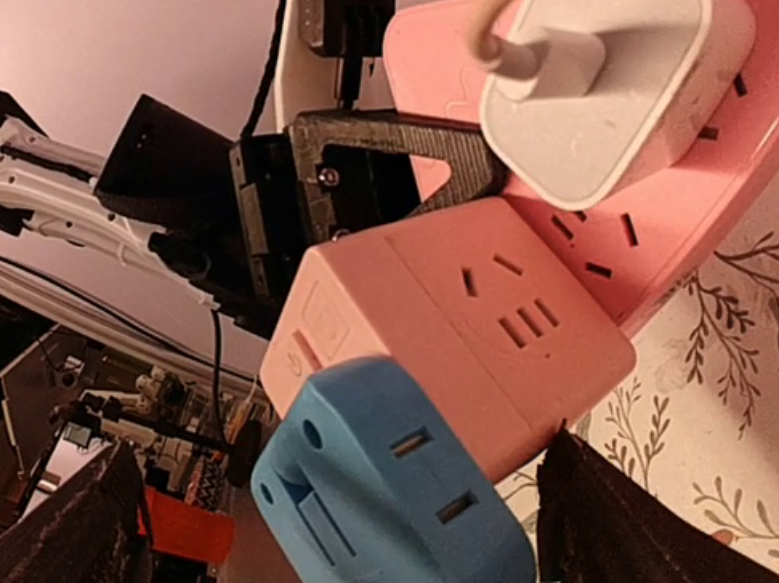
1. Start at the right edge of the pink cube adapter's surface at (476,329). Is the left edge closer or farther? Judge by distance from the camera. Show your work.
Normal (right, down, forward): x=0.31, y=-0.58, z=-0.75
Result: Closer
